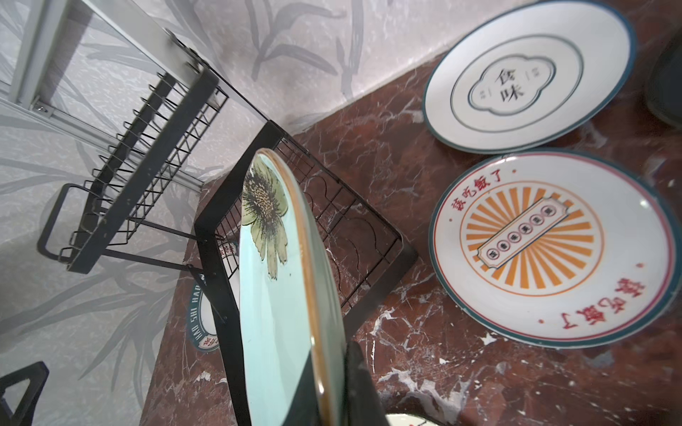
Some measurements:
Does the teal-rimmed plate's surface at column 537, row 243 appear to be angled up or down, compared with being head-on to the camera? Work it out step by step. Normal (right, down, forward): x=-0.56, y=-0.35, z=-0.75
Result: up
